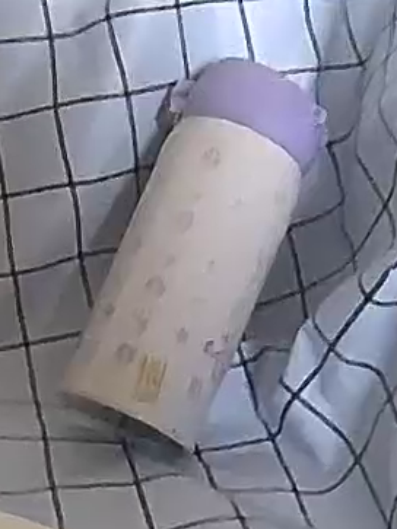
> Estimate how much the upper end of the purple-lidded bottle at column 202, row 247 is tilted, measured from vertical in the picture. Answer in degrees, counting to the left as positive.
-20
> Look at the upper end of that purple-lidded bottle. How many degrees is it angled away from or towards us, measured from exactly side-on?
22 deg away.
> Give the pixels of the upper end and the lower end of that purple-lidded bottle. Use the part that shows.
column 266, row 67 and column 134, row 431
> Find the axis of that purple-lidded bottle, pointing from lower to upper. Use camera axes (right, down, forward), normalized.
x=0.34, y=-0.88, z=0.34
